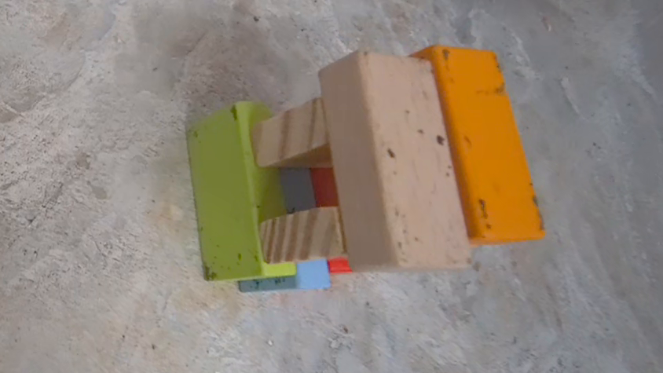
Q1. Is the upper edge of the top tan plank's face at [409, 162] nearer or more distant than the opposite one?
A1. more distant

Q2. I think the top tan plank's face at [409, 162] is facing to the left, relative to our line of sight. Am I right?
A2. nope

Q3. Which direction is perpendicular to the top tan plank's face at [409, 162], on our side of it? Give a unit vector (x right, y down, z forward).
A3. (0.74, -0.23, -0.63)

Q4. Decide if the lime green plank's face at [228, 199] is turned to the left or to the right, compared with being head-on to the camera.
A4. to the left

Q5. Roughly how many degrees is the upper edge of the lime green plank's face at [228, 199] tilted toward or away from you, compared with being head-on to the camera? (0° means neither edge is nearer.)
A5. away from me by 1 degree

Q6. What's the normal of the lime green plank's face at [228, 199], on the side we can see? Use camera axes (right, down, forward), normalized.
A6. (-0.62, -0.03, -0.78)

